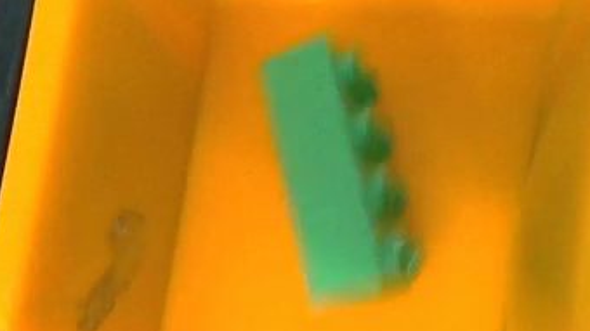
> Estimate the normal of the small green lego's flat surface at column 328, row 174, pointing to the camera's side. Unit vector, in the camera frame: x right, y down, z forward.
[-0.29, -0.19, -0.94]
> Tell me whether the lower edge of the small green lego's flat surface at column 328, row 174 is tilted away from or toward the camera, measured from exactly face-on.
Toward.
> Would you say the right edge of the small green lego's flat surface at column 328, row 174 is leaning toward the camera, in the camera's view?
Yes.
